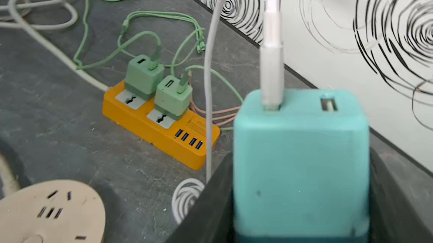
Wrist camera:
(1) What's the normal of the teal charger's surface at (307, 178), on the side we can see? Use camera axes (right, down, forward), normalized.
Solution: (-0.31, 0.33, -0.89)
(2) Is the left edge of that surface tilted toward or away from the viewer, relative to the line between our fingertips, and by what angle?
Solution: 2° away from the viewer
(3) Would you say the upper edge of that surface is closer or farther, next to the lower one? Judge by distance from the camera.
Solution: closer
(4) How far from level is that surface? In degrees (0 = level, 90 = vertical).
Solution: 65°
